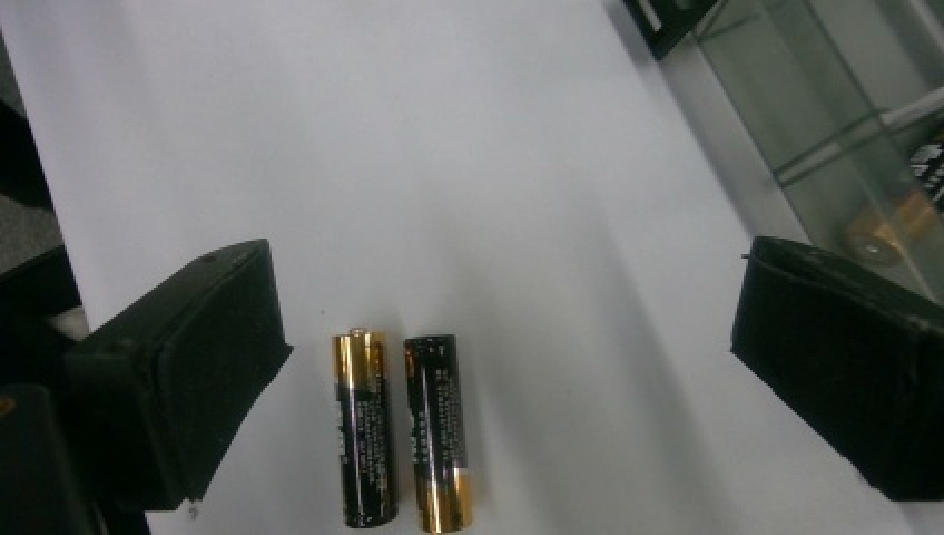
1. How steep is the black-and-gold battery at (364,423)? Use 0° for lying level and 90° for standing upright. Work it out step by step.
Ends: lower (373,526); upper (356,330)
Axis, upper to lower (right, down, forward): x=0.10, y=0.99, z=-0.08
Up: x=-0.06, y=-0.12, z=-0.99
Result: 2°
